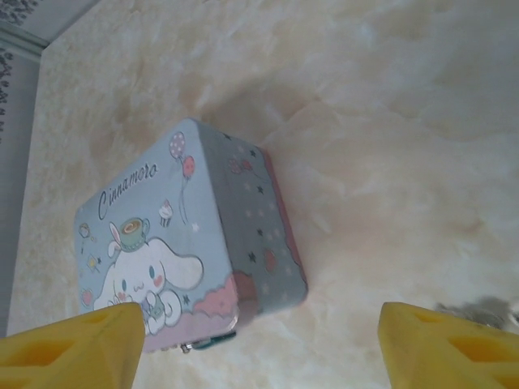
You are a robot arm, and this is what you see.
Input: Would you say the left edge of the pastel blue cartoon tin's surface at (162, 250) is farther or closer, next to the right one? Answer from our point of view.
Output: Farther.
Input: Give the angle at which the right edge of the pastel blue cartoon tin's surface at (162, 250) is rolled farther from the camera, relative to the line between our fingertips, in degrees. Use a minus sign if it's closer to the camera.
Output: -38
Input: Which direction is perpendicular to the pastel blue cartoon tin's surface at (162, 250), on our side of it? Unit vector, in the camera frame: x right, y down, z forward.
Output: [-0.61, -0.11, -0.78]
